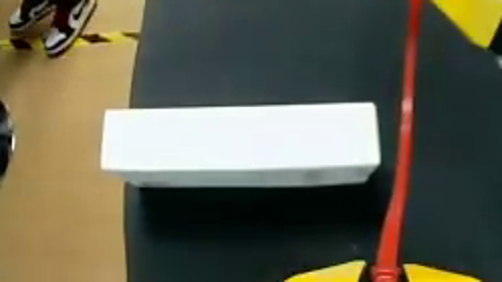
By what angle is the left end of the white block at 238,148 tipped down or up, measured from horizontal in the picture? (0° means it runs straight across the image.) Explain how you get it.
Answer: Ends: left 101,148; right 377,144
Result: 1° down
